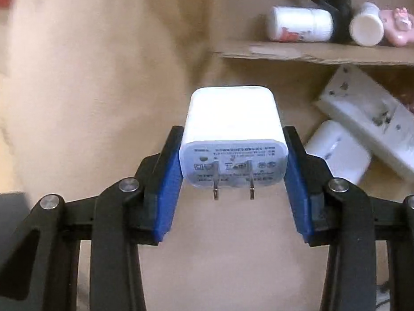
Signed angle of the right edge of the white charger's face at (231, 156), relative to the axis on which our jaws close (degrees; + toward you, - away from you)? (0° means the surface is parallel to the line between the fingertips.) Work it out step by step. Normal (right, down, forward): (-0.09, 0.53, -0.85)
Line between the fingertips: (1.00, 0.02, -0.08)
Result: 1
